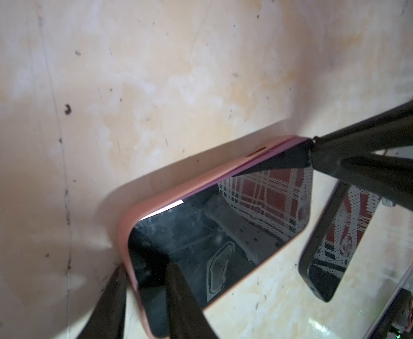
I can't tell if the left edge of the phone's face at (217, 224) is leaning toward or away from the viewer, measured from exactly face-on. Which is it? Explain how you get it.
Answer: Normal (right, down, forward): x=0.67, y=0.15, z=-0.73
Result: toward the viewer
